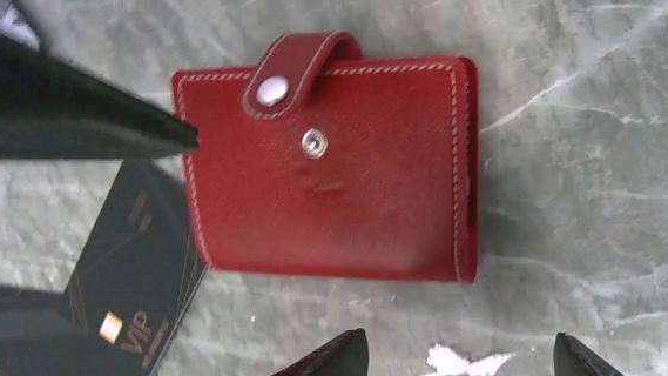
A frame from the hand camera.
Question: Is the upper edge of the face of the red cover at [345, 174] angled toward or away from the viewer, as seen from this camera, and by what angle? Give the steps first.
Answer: Normal (right, down, forward): x=-0.43, y=0.07, z=-0.90
Result: 3° toward

